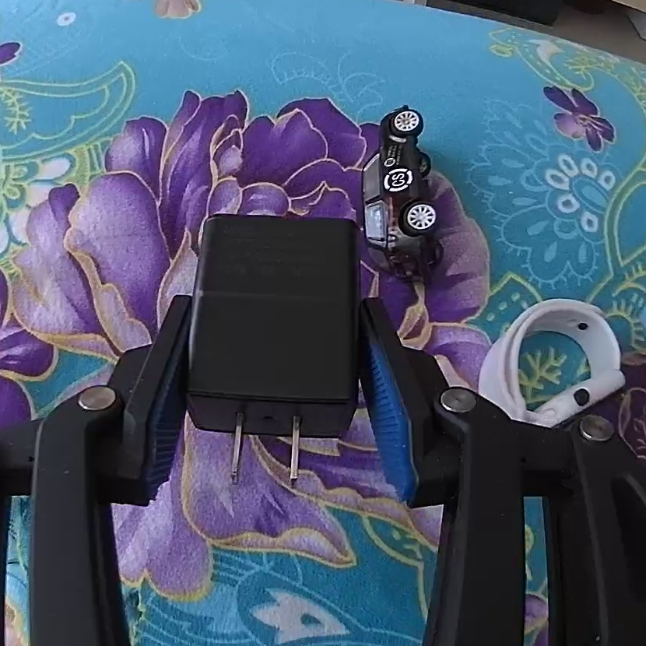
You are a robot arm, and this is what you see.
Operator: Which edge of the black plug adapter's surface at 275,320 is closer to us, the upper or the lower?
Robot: Lower
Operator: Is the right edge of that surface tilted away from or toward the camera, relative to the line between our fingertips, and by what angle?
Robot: 0 degrees
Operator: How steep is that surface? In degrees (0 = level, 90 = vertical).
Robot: 1 degree
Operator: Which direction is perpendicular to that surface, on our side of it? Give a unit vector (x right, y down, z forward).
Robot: (0.11, -0.36, -0.92)
